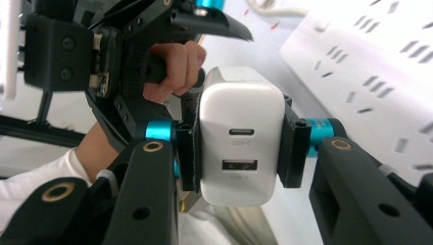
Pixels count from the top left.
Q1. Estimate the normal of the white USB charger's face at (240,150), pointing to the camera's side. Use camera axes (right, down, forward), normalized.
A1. (0.00, 0.36, -0.93)

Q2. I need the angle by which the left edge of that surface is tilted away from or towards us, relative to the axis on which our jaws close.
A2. 0°

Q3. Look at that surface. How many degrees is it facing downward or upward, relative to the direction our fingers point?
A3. 3° downward

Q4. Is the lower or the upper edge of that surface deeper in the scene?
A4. The lower edge

